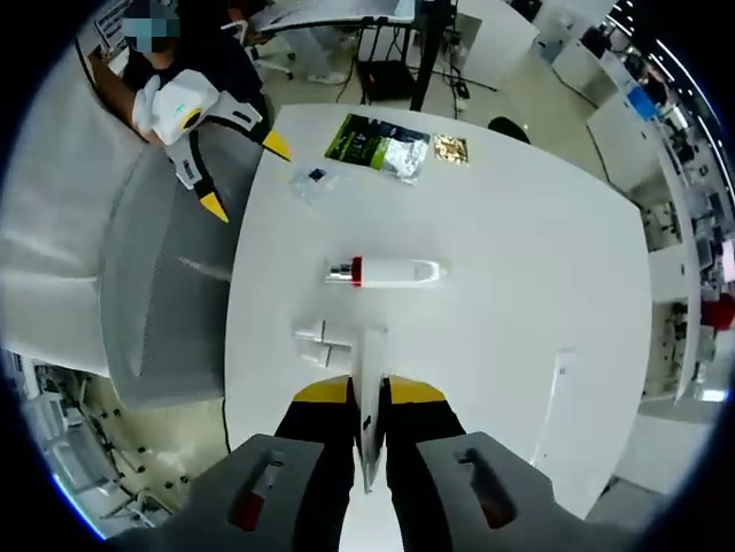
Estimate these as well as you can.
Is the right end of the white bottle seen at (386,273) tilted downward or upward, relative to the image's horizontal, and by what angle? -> 0 degrees.
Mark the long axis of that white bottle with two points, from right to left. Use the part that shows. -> (446,273) and (326,273)
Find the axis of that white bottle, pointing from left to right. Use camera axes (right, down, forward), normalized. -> [1.00, 0.00, 0.00]
